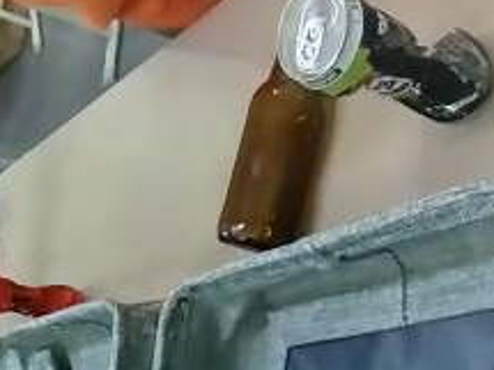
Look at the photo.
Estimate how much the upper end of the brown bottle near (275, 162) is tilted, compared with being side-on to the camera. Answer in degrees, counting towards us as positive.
-10

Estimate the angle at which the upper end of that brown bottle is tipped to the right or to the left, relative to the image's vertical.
14 deg right.

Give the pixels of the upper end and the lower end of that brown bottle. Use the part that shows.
(297, 74) and (252, 249)

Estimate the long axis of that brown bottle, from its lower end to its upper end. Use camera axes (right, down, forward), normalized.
(0.26, -0.96, 0.14)

